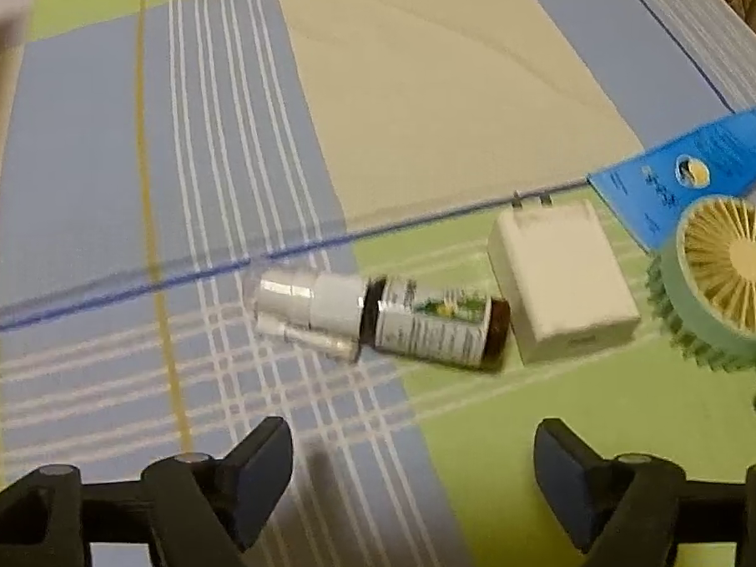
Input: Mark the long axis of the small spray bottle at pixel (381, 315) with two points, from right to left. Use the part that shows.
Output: (506, 342) and (257, 288)
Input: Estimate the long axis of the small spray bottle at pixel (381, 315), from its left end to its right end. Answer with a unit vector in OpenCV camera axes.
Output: [0.96, 0.20, -0.17]
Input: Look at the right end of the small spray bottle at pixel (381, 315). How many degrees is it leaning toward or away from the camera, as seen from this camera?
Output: toward by 9°
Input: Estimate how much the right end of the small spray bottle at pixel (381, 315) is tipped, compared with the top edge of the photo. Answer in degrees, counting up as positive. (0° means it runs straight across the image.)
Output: -12
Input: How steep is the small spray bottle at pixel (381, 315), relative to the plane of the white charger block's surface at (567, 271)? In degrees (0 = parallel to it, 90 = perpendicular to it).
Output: 4°
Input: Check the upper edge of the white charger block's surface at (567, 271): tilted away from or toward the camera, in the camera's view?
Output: away
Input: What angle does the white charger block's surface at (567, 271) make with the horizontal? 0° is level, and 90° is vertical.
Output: 2°
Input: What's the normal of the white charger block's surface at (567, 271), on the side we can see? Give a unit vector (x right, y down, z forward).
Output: [0.02, -0.50, -0.87]
